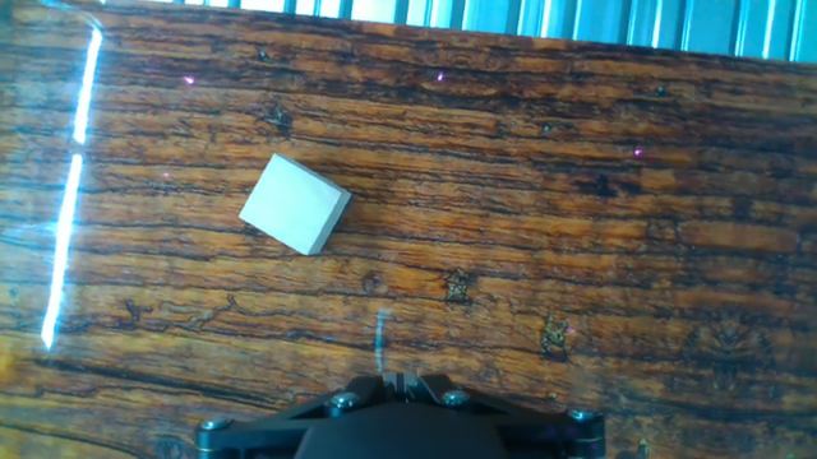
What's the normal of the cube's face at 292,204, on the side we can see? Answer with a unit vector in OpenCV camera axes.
(-0.02, -0.01, -1.00)
